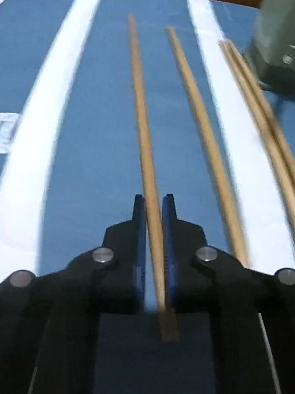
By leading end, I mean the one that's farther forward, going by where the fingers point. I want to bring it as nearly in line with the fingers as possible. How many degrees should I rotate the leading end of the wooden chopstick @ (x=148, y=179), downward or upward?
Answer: Turn it down by 36 deg
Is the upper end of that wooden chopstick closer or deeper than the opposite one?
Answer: Deeper
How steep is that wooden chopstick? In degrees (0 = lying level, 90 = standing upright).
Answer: 2 deg
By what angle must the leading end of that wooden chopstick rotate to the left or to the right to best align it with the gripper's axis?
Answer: Turn it right by 7 deg
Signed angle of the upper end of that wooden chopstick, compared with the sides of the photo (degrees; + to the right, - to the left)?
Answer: -6
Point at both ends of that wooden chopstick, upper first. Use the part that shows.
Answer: (x=131, y=14) and (x=167, y=341)
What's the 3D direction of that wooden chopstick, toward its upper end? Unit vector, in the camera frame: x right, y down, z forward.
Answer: (-0.09, -0.89, 0.44)
